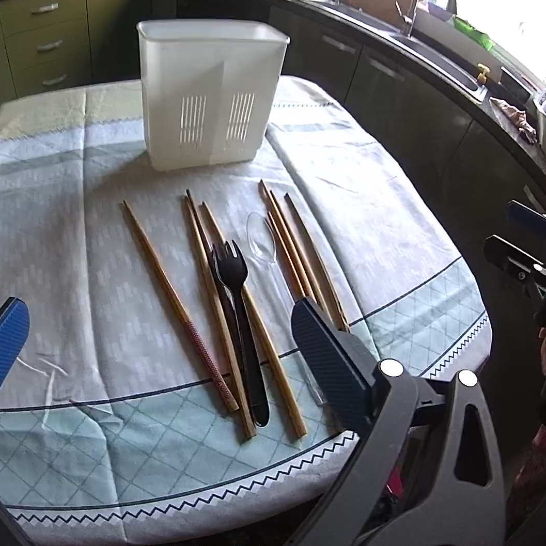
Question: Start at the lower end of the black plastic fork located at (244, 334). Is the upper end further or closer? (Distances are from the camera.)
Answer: Further.

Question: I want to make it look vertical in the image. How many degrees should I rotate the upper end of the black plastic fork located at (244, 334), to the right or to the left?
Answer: Turn it right by 11°.

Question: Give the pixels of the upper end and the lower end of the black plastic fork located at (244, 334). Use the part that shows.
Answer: (224, 242) and (260, 426)

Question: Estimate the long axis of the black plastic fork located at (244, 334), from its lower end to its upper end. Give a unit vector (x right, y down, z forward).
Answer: x=-0.27, y=-0.88, z=0.39

